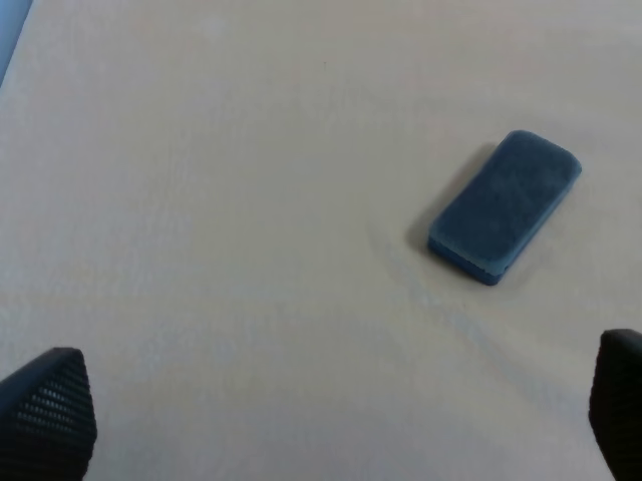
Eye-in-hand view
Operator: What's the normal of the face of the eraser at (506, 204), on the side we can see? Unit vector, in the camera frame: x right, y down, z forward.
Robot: [-0.04, -0.50, -0.86]
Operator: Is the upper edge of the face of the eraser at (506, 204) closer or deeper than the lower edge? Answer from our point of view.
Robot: Deeper.
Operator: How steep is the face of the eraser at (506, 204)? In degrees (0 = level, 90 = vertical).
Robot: 3°.
